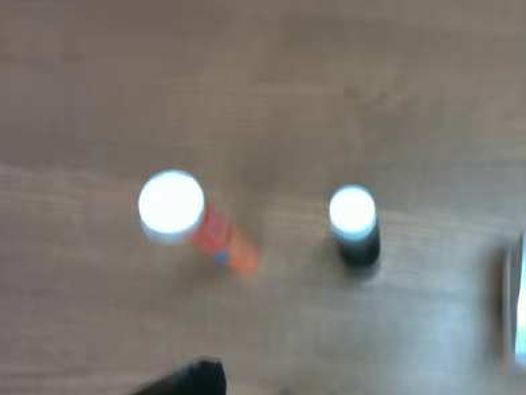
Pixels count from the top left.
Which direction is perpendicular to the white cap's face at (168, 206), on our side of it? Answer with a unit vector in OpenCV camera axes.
x=-0.22, y=-0.29, z=-0.93
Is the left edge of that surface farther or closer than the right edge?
Farther.
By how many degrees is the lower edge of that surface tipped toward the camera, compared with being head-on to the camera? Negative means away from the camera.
17
